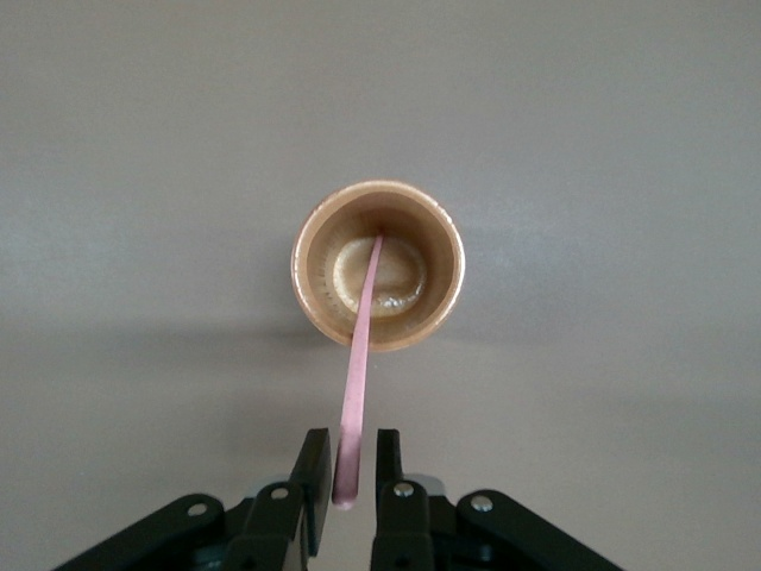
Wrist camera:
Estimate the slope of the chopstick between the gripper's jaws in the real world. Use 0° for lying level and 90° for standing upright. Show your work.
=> Ends: upper (x=374, y=235); lower (x=341, y=509)
Axis, lower to upper (right, down, forward): (0.03, -0.45, 0.89)
Up: (-0.01, -0.01, -1.00)
Result: 63 degrees.
